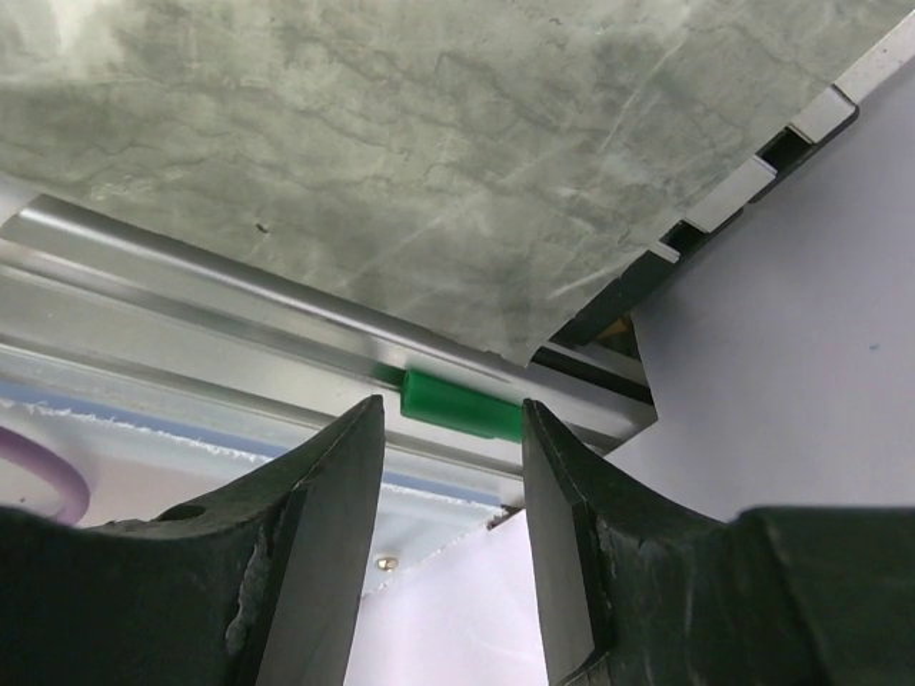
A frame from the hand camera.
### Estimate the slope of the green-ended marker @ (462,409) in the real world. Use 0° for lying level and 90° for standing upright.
2°

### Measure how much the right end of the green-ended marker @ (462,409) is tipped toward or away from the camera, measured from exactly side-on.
Away from the camera by 31°

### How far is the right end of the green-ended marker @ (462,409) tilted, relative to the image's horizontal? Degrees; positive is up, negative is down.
-17

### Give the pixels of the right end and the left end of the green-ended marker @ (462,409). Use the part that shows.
(524,427) and (400,390)

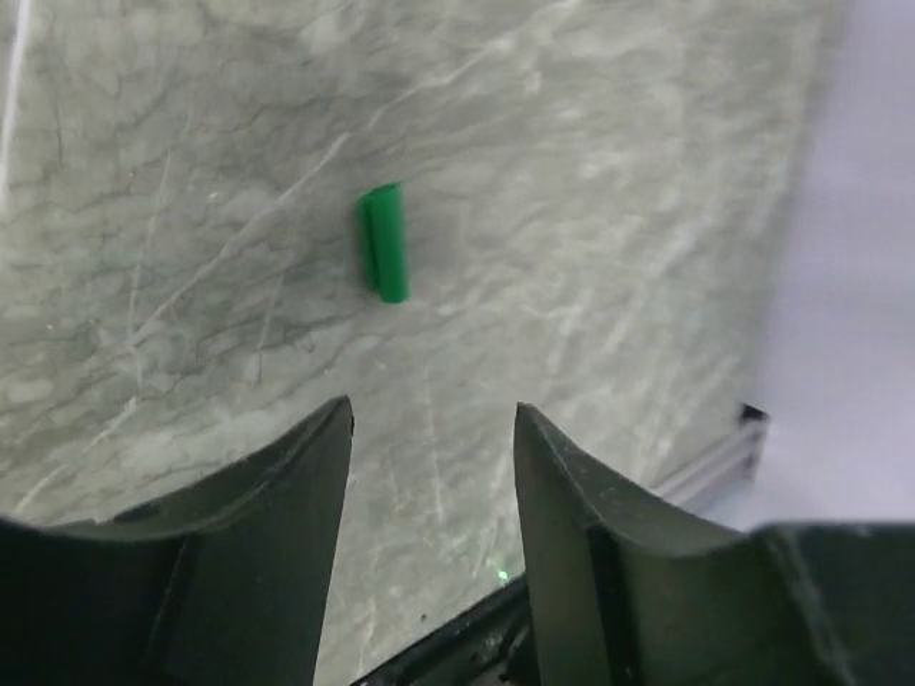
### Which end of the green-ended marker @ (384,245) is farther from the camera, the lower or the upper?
The lower end

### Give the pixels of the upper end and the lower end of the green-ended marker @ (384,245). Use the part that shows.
(375,186) and (392,303)

